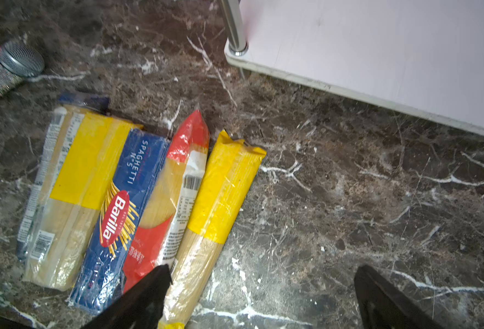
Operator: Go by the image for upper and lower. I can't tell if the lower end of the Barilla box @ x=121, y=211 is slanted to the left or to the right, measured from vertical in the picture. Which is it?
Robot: to the left
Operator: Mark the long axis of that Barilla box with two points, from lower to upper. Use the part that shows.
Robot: x=85, y=315 and x=149, y=132
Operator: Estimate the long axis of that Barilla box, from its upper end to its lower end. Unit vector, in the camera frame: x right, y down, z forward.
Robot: (-0.28, 0.95, -0.13)
